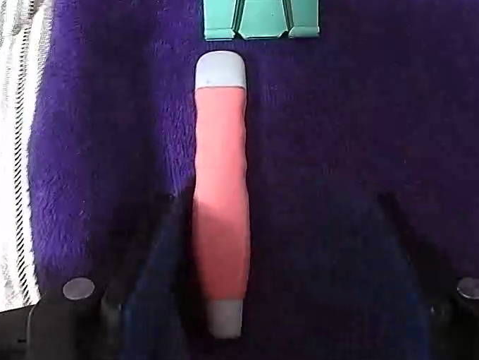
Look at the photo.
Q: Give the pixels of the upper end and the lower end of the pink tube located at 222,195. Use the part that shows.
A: 221,51 and 226,339
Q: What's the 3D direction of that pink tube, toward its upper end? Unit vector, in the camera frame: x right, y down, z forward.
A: (-0.02, -0.97, 0.25)
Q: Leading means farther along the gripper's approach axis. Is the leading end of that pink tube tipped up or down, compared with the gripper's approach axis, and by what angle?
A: up by 49 deg
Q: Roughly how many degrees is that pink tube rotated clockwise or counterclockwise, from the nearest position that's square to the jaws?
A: counterclockwise by 4 deg
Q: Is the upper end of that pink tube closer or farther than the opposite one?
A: farther
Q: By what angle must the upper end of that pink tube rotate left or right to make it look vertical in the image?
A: turn it right by 1 deg
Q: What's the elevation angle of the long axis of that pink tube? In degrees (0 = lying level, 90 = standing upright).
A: 1 deg
